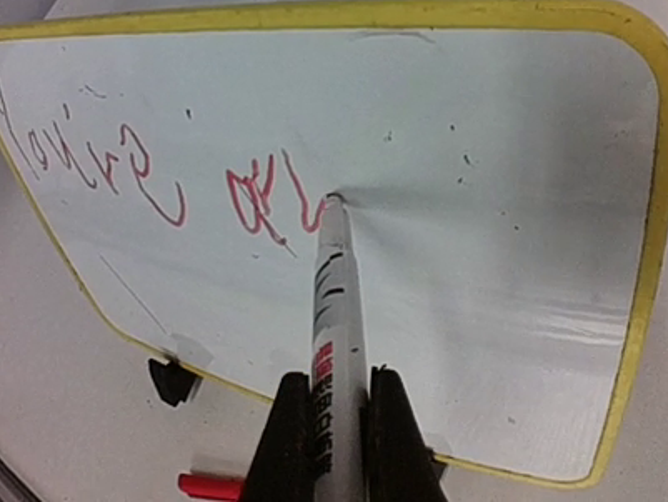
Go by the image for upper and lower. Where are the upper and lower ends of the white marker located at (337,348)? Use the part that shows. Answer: (335,195) and (341,501)
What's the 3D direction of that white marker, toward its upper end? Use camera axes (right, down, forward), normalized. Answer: [0.00, -0.51, 0.86]
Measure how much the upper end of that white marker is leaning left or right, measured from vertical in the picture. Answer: 1° left
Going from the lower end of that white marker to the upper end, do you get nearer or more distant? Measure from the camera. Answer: More distant
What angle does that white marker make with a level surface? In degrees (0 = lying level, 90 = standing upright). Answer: 35°
